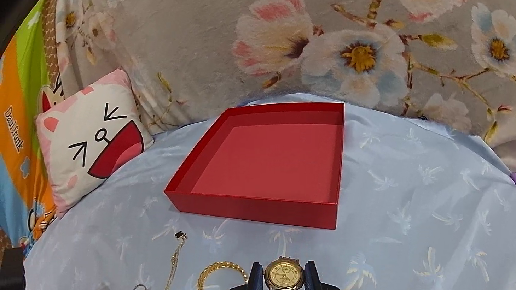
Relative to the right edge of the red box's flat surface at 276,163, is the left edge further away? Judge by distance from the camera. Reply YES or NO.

YES

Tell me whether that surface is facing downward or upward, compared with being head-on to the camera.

Upward

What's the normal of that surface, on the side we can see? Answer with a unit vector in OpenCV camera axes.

x=-0.23, y=-0.81, z=-0.54

